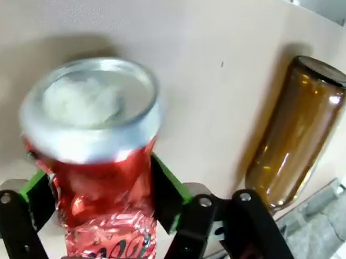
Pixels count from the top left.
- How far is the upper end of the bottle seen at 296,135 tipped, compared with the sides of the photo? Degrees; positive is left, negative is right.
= -23
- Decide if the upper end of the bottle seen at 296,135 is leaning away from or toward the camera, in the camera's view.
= Toward the camera.
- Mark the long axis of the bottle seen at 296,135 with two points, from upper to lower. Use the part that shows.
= 323,62 and 261,205
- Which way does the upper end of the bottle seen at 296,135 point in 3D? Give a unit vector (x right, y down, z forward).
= (0.17, -0.81, -0.55)
